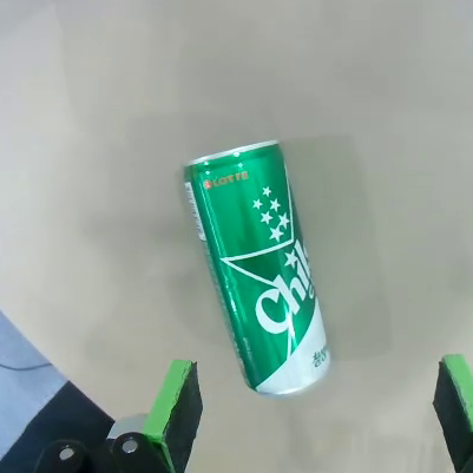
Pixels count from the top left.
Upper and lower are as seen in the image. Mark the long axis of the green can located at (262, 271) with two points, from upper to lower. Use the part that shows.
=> (229, 150) and (296, 391)
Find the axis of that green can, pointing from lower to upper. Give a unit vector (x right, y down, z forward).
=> [-0.27, -0.95, -0.17]
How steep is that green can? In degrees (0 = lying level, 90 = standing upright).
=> 1 degree
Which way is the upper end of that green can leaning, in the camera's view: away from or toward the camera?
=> toward the camera
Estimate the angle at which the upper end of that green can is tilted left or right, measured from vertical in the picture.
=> left by 15 degrees
